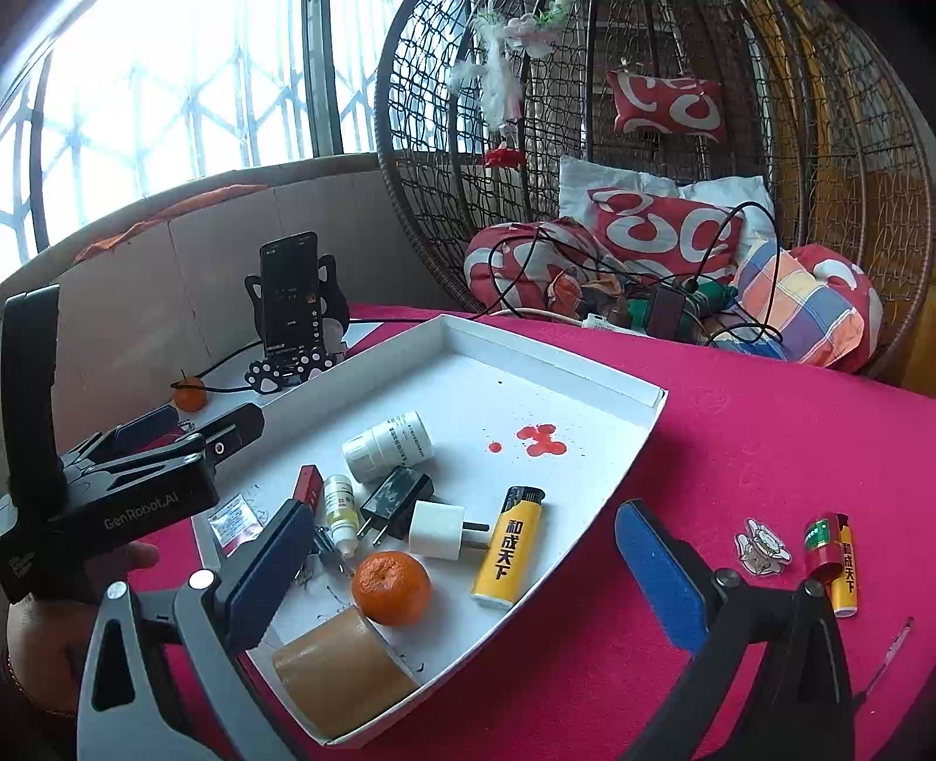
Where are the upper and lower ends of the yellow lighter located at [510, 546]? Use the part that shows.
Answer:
[527, 485] and [492, 607]
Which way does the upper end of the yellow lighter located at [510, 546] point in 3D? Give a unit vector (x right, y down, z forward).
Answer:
x=0.30, y=-0.56, z=0.77
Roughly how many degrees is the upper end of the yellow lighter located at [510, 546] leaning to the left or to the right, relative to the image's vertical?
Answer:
16 degrees to the right
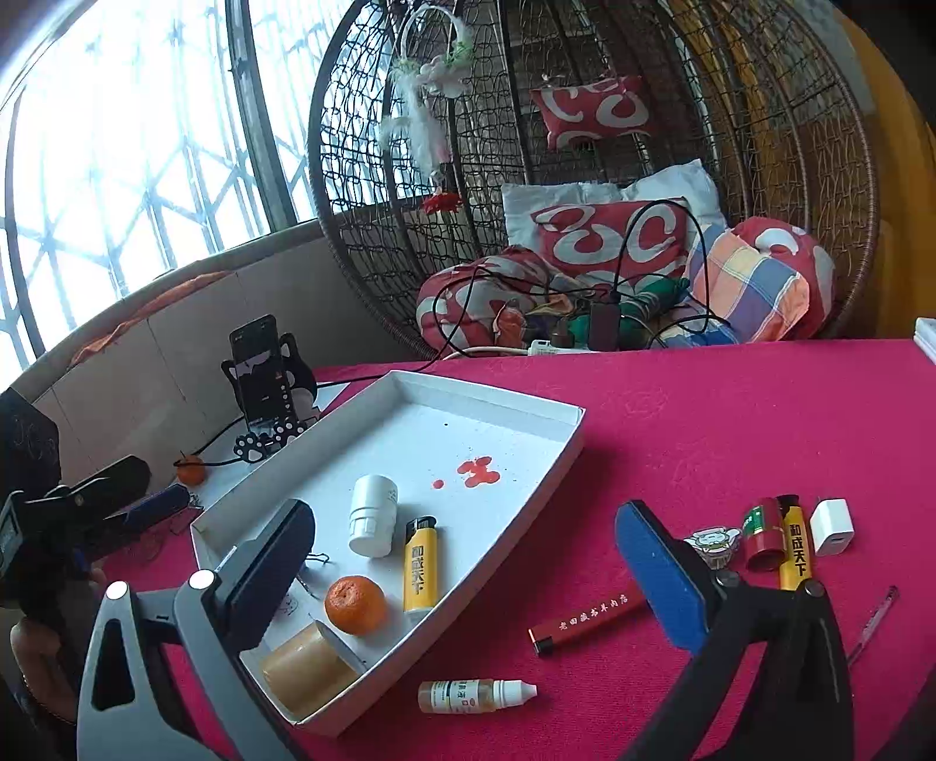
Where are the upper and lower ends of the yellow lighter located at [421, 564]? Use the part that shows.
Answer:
[421, 516] and [422, 611]
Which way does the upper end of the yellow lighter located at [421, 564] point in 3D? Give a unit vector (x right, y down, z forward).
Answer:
x=-0.10, y=-0.47, z=0.88
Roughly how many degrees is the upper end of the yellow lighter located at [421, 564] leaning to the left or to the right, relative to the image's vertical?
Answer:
1 degree to the left
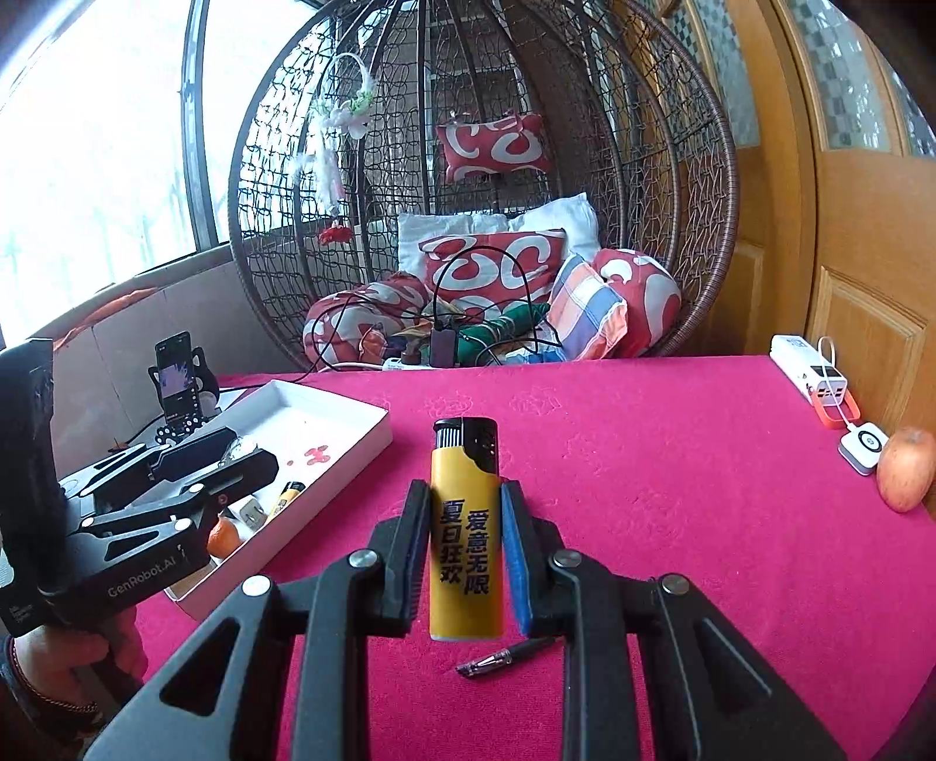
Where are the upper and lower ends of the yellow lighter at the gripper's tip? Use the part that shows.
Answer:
[470, 417] and [463, 641]
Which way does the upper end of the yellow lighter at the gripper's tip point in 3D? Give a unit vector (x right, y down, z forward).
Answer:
x=0.02, y=-0.85, z=0.52
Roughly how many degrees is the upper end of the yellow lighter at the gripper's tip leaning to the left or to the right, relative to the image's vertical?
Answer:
2 degrees to the right
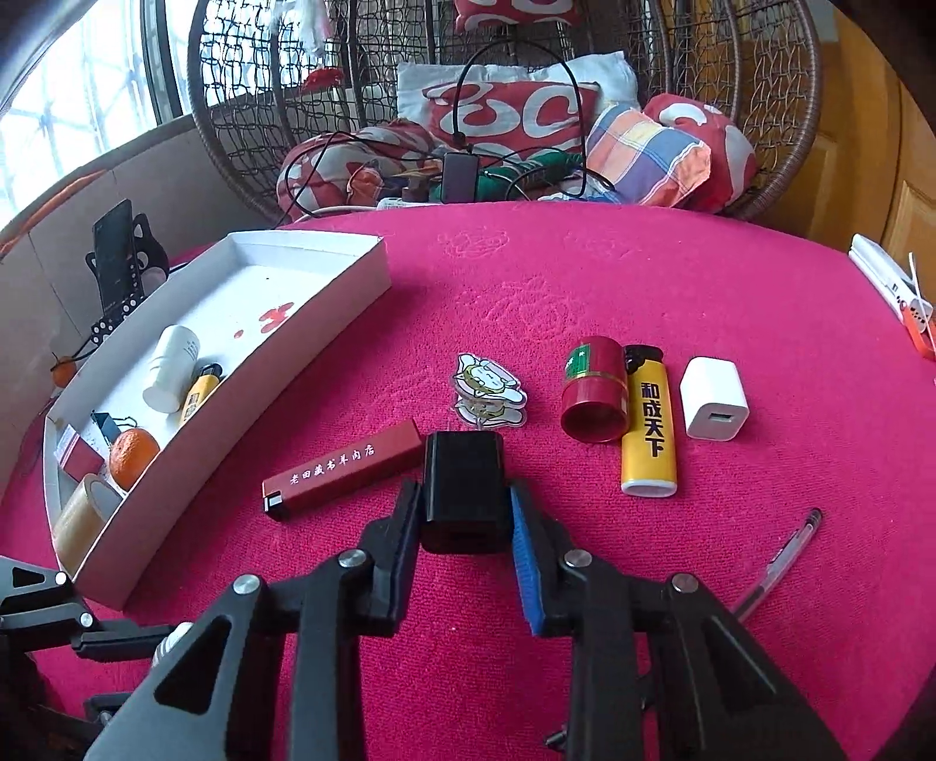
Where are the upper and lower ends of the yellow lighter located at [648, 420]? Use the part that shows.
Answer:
[644, 344] and [646, 497]
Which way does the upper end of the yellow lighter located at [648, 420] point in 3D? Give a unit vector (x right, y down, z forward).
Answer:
x=0.28, y=-0.74, z=0.61
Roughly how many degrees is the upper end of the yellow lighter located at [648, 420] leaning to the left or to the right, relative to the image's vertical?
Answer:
1 degree to the left
